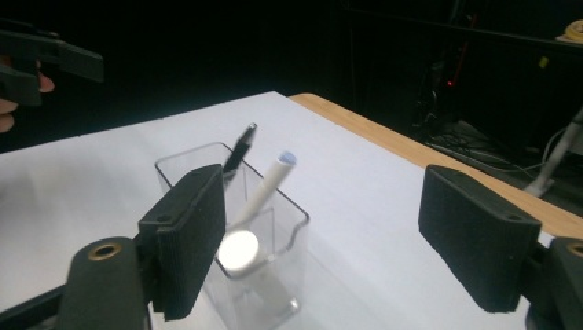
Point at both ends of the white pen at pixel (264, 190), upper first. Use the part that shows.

(293, 154) and (235, 228)

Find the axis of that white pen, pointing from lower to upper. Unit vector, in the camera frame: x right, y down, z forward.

[0.52, -0.65, -0.55]

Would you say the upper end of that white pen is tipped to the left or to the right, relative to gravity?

Right

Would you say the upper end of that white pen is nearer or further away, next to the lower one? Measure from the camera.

Nearer

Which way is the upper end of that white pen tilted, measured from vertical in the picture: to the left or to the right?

Right

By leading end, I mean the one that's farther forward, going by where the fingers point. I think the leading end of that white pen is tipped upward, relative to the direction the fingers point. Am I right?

No

